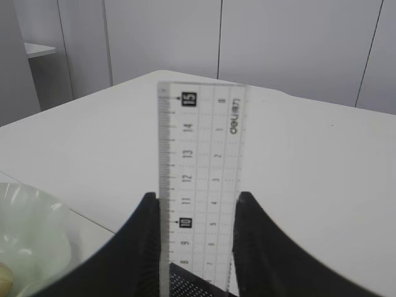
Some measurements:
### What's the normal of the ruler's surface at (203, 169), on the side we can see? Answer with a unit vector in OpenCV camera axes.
x=-0.02, y=0.51, z=-0.86

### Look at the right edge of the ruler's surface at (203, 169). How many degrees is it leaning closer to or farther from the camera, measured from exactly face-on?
0 degrees

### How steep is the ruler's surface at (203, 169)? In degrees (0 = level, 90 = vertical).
89 degrees

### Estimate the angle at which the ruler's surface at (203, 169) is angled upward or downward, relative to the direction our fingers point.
4 degrees downward

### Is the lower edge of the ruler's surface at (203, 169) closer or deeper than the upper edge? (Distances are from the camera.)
deeper

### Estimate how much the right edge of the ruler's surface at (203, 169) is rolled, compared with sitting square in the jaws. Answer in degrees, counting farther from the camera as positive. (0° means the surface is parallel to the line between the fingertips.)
-2

